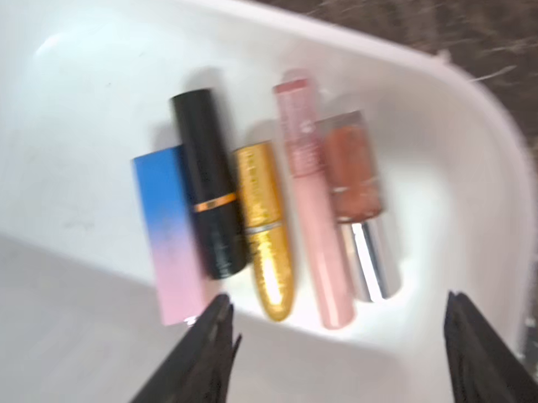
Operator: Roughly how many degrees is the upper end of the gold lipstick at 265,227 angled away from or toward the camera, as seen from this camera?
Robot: Toward the camera by 13°.
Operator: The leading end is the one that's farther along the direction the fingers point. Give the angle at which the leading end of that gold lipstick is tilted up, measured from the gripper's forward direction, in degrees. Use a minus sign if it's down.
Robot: 58
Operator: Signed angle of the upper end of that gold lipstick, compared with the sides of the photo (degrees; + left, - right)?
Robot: 9
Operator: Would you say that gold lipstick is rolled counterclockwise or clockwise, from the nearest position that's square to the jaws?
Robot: Counterclockwise.
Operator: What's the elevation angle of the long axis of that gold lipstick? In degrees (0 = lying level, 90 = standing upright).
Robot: 0°.
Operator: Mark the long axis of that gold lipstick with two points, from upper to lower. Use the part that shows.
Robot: 251,144 and 281,320
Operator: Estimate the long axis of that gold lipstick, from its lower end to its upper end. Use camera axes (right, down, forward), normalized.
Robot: x=-0.21, y=-0.96, z=-0.17
